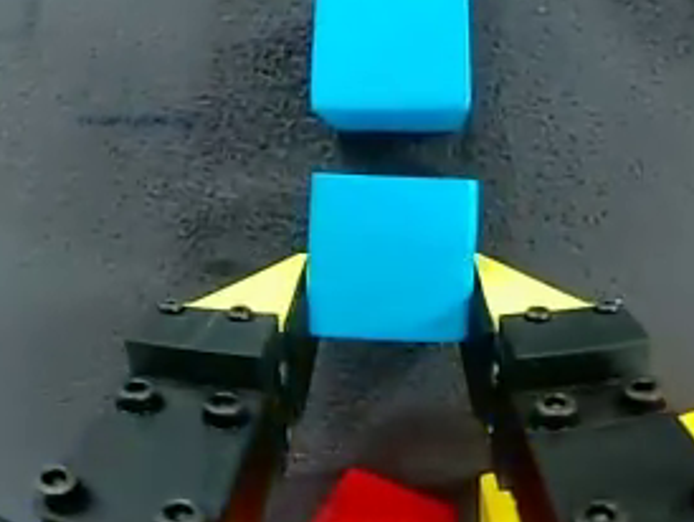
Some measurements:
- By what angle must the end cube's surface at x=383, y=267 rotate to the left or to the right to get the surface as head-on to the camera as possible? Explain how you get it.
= Normal (right, down, forward): (-0.12, 0.14, -0.98)
Result: Turn it right by 3°
